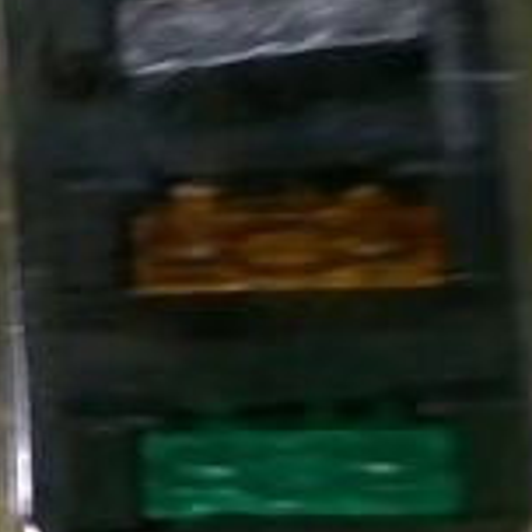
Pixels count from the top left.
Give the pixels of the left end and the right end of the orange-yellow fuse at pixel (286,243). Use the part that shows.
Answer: (133,248) and (443,238)
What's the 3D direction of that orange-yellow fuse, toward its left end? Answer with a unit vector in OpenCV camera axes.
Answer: [-1.00, 0.05, -0.01]
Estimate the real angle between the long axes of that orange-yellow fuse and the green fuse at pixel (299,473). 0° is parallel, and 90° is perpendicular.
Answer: 2 degrees
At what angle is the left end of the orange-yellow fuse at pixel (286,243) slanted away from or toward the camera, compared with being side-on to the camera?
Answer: 1 degree toward the camera
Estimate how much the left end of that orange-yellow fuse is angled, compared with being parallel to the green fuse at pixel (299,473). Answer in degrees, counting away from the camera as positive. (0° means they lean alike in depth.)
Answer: 2
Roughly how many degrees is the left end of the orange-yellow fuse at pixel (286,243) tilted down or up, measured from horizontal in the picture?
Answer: 2 degrees down
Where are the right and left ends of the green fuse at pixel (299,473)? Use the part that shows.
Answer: (460,471) and (142,474)
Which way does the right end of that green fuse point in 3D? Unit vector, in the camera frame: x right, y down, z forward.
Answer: [1.00, -0.04, 0.04]
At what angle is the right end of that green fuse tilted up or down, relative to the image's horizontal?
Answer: 1 degree up
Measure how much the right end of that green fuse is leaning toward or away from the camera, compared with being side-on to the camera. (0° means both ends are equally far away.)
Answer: 3 degrees away from the camera
